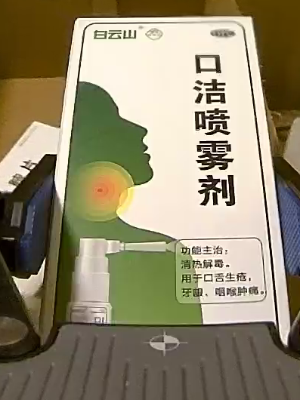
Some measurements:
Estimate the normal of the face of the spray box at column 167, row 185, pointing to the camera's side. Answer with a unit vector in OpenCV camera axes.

x=-0.06, y=-0.49, z=-0.87

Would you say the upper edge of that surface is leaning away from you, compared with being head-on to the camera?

yep

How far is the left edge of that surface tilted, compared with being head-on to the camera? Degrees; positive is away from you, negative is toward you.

2

